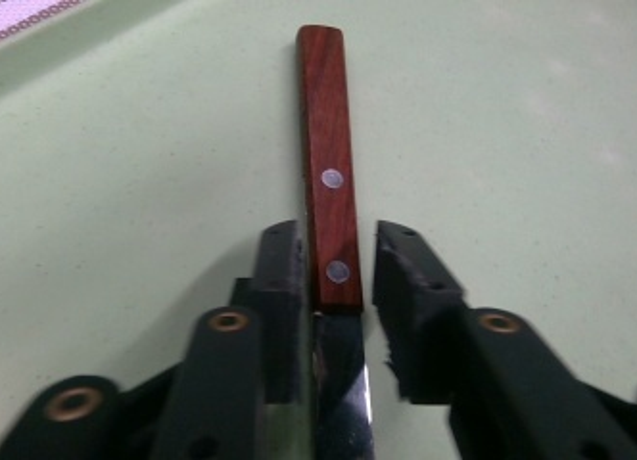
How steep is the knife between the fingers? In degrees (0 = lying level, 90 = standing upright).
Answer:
2°
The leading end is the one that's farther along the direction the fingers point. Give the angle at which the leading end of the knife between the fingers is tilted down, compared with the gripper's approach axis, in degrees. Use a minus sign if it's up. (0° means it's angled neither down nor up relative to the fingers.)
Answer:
-50
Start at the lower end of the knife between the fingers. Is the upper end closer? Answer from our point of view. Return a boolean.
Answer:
false
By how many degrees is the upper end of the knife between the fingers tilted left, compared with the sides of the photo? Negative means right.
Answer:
4
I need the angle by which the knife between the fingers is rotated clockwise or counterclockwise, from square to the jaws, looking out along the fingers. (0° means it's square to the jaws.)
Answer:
counterclockwise by 2°
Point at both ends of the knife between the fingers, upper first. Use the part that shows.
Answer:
(319, 24) and (346, 458)
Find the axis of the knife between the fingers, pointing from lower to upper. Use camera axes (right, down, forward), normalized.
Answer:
x=-0.05, y=-0.93, z=0.37
